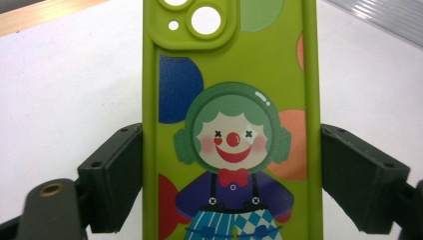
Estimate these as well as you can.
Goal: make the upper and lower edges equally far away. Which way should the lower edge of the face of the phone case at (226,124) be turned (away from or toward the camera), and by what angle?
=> 0°.
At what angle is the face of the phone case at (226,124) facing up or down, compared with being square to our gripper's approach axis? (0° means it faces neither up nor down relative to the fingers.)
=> Up by 19°.
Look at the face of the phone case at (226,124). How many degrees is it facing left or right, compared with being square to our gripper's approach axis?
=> 0°.
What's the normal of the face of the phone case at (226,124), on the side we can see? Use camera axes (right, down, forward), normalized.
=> x=0.01, y=-0.02, z=-1.00
